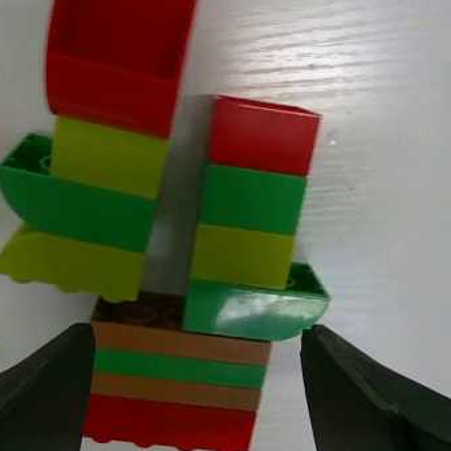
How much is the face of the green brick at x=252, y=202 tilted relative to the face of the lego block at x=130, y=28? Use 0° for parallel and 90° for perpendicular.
9 degrees
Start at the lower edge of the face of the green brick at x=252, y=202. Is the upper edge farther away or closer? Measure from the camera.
closer
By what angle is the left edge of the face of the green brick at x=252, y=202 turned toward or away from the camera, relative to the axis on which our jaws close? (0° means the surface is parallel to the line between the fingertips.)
0 degrees
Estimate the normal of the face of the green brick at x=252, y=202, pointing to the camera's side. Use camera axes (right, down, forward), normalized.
x=0.05, y=0.29, z=-0.96
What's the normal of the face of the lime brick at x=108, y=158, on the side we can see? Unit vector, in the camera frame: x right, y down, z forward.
x=0.01, y=0.48, z=-0.88
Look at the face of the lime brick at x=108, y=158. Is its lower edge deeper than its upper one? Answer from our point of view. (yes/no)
yes
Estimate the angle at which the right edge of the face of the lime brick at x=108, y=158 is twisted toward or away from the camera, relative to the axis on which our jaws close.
toward the camera by 2 degrees
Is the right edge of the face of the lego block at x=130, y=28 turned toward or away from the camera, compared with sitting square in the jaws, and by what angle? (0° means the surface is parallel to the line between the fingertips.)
away from the camera by 3 degrees
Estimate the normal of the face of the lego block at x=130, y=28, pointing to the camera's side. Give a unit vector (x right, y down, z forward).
x=0.09, y=0.14, z=-0.99
